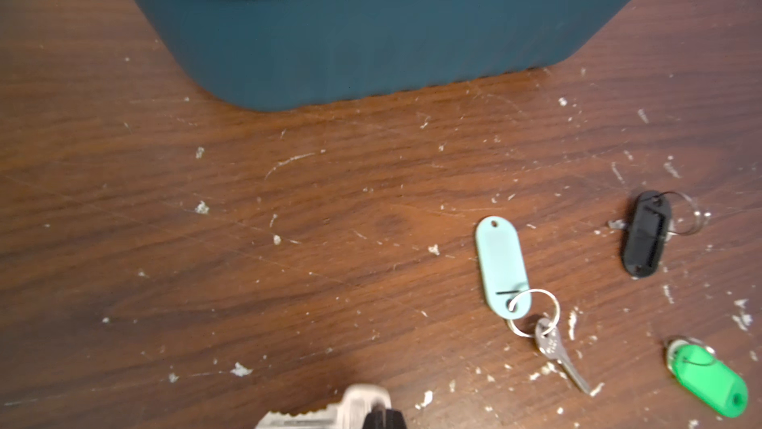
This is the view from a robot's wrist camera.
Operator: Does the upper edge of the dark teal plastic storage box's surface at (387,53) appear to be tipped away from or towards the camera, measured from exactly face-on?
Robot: towards the camera
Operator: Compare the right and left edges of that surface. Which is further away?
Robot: the right edge
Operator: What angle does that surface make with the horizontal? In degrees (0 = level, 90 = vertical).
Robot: 83 deg
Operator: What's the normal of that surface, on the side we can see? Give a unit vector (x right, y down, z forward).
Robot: [0.28, 0.95, -0.14]
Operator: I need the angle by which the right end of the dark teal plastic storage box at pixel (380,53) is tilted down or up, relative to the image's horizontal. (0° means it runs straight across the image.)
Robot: 5 deg up
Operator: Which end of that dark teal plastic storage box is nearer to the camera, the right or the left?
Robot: the left end
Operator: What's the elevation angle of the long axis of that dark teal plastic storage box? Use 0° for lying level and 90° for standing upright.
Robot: 2 deg
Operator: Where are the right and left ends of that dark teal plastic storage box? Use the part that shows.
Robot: (615,33) and (165,71)
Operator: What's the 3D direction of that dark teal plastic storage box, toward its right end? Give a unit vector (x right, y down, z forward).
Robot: [0.92, -0.22, 0.33]
